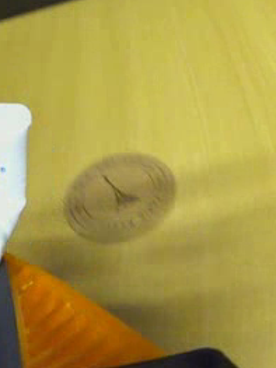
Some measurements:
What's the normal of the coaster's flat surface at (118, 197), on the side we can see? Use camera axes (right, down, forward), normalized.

[-0.23, -0.52, -0.82]

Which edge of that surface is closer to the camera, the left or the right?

The right edge

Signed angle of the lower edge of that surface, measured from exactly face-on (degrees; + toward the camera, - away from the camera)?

31

